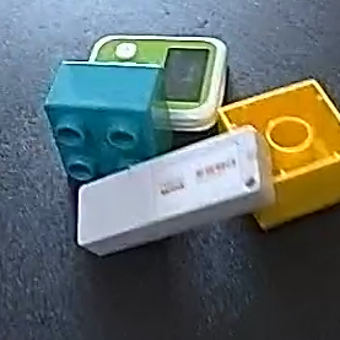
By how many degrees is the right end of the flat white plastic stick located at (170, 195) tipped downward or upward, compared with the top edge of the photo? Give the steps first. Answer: Ends: right (268, 158); left (73, 232)
Result: upward by 21 degrees
